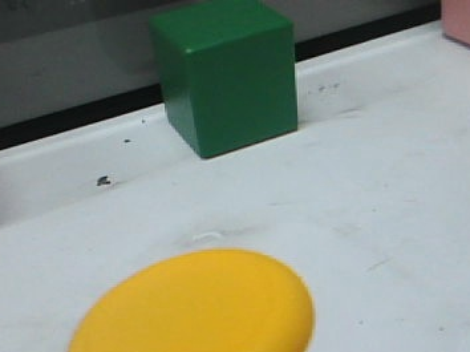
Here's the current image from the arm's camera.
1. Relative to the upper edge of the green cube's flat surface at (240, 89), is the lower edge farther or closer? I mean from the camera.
Farther.
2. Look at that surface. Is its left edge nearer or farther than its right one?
Nearer.
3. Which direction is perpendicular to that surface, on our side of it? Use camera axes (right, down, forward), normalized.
[0.38, 0.44, -0.81]
